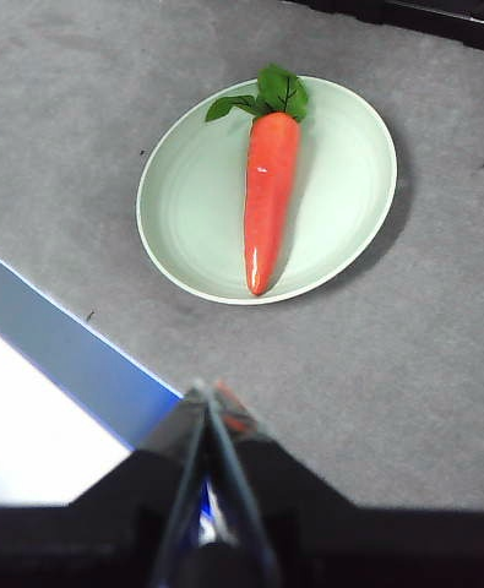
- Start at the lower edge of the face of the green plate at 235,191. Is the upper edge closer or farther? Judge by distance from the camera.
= Farther.
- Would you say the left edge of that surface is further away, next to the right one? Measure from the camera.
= Yes.
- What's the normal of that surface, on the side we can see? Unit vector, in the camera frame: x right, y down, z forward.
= [-0.27, -0.40, -0.88]
